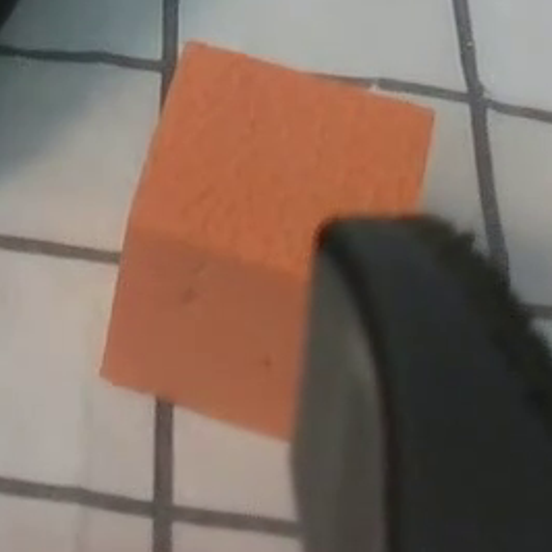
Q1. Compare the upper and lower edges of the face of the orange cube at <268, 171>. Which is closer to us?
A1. the lower edge

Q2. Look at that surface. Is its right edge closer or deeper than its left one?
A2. deeper

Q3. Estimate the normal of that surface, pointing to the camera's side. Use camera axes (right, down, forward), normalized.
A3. (0.17, -0.58, -0.79)

